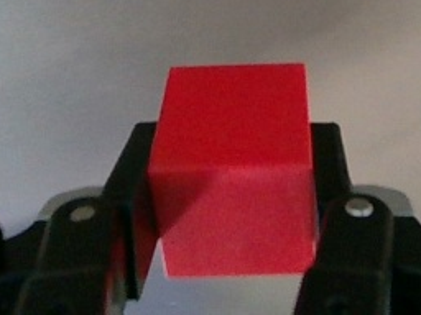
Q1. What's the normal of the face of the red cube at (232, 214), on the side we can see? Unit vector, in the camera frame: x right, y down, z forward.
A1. [-0.11, 0.68, -0.73]

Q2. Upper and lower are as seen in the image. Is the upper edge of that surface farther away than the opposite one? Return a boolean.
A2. false

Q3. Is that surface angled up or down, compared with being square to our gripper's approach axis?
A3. down

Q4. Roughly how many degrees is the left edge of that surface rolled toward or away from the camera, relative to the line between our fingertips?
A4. 2° away

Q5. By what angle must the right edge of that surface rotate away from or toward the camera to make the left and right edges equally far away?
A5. turn it 6° away from the camera

